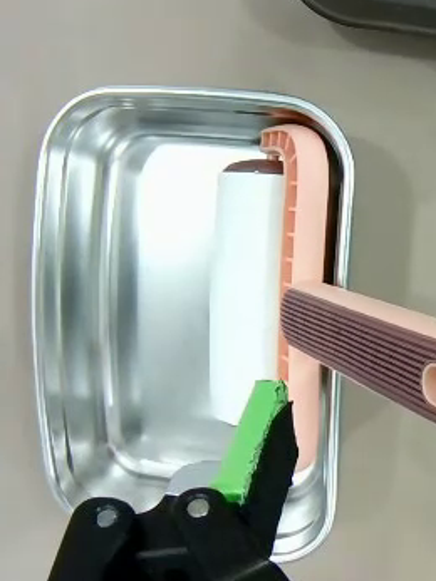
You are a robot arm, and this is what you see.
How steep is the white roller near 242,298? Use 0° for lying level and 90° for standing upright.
2 degrees
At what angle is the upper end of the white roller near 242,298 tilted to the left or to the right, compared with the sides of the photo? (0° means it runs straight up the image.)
4 degrees right
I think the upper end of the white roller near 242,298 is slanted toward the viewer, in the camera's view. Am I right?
yes
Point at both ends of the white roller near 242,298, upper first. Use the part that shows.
254,172 and 236,424
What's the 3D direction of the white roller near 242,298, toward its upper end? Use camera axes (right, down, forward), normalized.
[0.07, -0.98, -0.18]
